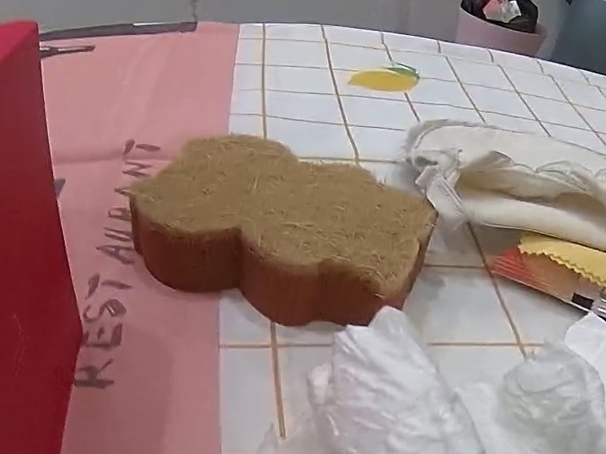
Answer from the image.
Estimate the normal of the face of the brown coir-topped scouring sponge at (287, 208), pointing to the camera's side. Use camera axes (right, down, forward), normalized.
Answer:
x=0.09, y=-0.80, z=-0.60
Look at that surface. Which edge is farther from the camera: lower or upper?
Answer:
The upper edge
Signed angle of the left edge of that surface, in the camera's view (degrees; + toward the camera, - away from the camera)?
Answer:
7
